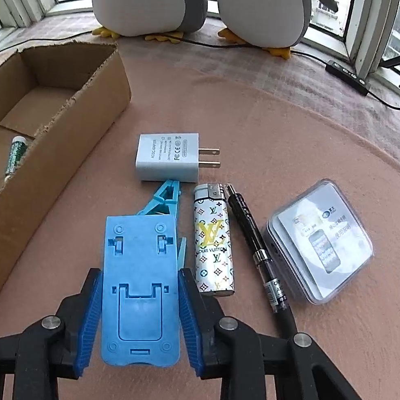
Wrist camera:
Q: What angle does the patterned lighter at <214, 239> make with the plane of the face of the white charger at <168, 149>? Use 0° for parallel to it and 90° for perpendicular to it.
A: 12°.
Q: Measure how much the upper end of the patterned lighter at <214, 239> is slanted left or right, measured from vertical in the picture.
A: Left by 4°.
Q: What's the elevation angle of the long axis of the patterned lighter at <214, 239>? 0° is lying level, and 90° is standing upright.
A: 11°.
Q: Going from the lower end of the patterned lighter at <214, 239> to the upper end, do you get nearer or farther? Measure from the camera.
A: Farther.
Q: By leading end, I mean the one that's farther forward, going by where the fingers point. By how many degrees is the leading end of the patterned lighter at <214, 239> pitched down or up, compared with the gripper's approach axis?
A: Up by 40°.
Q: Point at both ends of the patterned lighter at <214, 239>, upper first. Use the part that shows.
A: <209, 183> and <216, 296>
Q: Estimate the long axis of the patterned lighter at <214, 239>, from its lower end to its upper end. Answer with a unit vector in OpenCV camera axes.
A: x=-0.05, y=-0.78, z=0.62
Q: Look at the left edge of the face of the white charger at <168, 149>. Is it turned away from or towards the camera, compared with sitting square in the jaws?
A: Away.
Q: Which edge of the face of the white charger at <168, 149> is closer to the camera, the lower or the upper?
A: Lower.
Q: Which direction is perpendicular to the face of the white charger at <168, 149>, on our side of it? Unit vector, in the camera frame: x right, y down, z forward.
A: x=0.02, y=-0.45, z=-0.89
